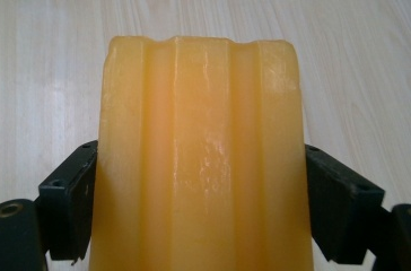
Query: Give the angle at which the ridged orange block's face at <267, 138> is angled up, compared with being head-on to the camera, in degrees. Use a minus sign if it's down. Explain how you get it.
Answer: Normal (right, down, forward): x=0.13, y=-0.14, z=-0.98
Result: 8
